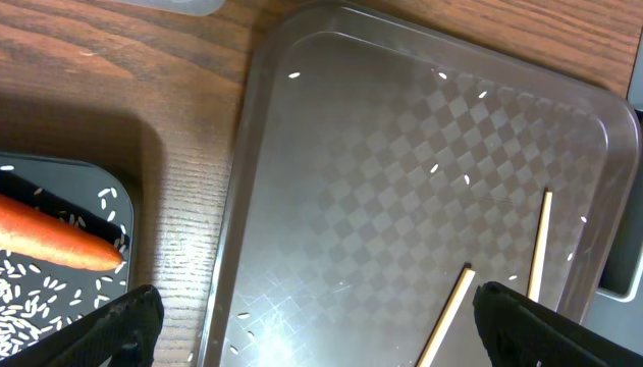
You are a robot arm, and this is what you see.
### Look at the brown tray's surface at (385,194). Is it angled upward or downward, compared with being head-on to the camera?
downward

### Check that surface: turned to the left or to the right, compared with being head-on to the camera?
to the right

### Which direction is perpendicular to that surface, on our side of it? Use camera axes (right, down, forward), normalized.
[0.22, 0.17, -0.96]

